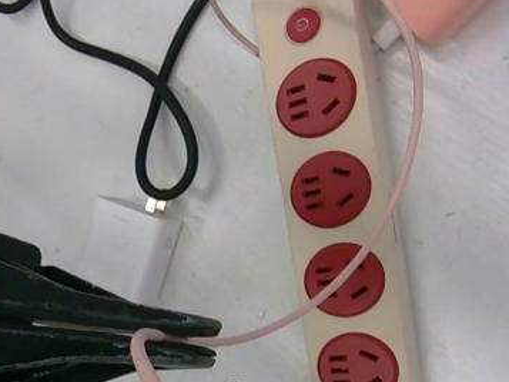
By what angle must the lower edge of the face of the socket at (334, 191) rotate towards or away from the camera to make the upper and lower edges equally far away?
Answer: Turn it away from the camera by 2°
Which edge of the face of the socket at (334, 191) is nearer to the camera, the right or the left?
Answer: The right edge
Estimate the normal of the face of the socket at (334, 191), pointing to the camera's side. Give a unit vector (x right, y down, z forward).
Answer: [-0.34, -0.03, -0.94]
